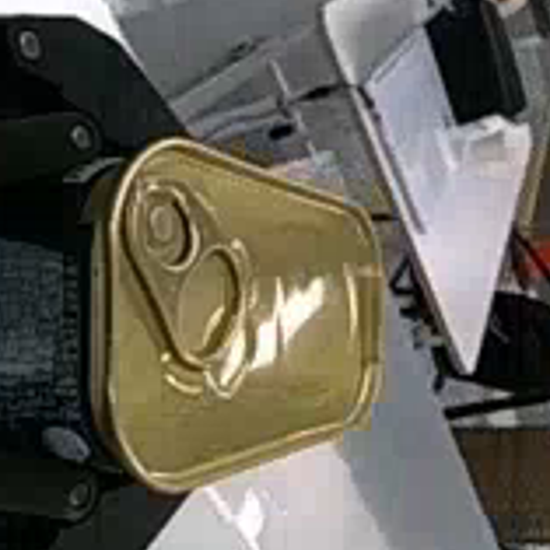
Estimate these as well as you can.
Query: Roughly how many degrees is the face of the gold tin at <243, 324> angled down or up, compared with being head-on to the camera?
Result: Up by 4 deg
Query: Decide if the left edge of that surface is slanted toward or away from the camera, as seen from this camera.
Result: Toward
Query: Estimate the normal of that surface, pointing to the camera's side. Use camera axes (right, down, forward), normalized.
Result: x=0.73, y=-0.08, z=-0.68
